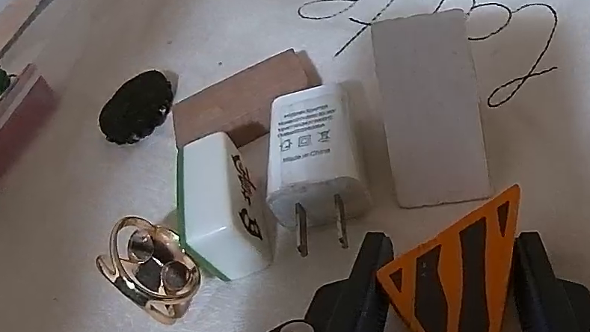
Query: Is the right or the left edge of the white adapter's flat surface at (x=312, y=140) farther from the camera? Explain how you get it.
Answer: Normal (right, down, forward): x=-0.35, y=-0.59, z=-0.73
Result: The left edge.
